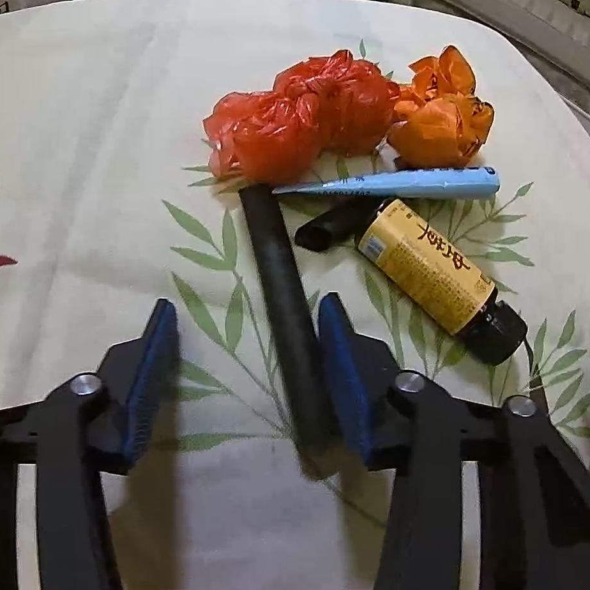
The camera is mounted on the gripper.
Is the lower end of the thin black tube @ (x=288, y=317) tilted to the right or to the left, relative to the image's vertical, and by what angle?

13 degrees right

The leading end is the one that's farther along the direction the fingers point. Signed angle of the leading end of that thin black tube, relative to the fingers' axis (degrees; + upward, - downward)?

39

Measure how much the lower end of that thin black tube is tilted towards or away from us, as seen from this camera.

21 degrees towards

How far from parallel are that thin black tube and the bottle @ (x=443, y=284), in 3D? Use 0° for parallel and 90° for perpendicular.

31 degrees

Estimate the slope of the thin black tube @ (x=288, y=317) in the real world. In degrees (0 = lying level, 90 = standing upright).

2 degrees

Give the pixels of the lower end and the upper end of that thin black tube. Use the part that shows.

(x=319, y=449) and (x=256, y=184)

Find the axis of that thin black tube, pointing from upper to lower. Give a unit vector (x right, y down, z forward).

(0.23, 0.90, -0.37)

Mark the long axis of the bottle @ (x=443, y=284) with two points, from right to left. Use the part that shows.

(x=511, y=355) and (x=370, y=215)

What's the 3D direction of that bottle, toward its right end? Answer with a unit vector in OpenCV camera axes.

(0.68, 0.72, -0.15)

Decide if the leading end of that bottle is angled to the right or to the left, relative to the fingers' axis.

left

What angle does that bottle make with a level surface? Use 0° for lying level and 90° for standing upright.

5 degrees

